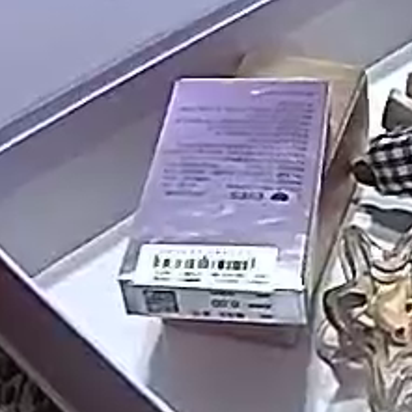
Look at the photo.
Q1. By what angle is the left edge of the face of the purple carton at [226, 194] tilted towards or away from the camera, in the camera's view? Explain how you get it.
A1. Normal (right, down, forward): [-0.10, -0.71, -0.69]
Result: Away by 7°.

